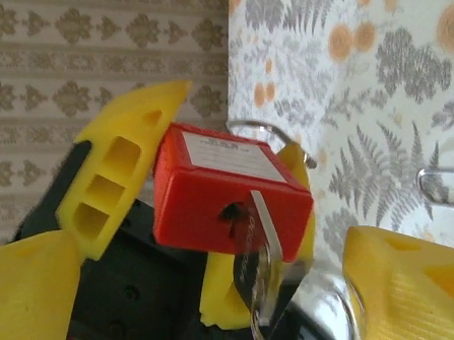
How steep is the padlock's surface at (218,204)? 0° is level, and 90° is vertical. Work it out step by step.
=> Normal (right, down, forward): [0.15, 0.42, -0.90]
Up: [-0.94, 0.04, -0.33]
Result: 80°
